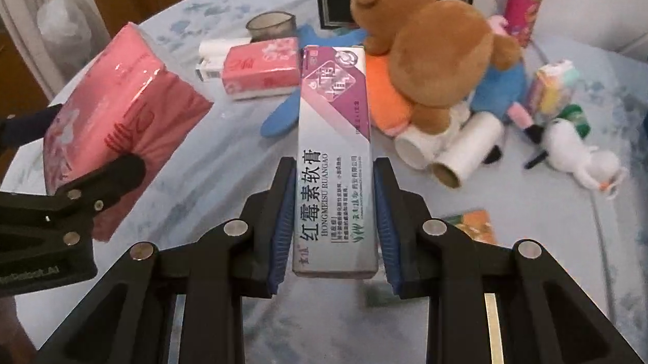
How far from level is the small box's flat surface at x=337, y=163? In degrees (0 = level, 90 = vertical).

19 deg.

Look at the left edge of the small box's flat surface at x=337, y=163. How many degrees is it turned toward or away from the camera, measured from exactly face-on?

0 deg.

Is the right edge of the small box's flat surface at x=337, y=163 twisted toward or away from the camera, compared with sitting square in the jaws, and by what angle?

Toward by 1 deg.

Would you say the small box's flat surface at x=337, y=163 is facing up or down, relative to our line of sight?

Up.

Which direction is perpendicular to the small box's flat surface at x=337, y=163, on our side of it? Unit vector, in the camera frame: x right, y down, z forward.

[-0.04, -0.19, -0.98]

